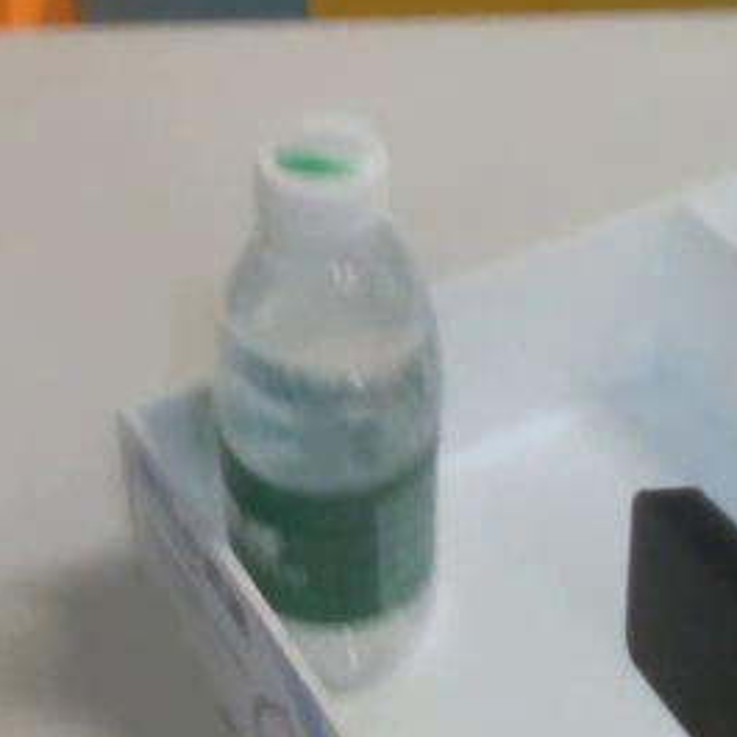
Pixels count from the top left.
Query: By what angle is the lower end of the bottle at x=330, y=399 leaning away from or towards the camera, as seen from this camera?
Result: away from the camera by 40 deg
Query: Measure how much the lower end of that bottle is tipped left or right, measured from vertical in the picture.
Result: right by 4 deg
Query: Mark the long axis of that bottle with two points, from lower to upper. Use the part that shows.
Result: x=350, y=688 and x=312, y=121
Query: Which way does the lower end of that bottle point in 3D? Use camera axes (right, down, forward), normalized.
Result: (0.03, 0.79, 0.62)
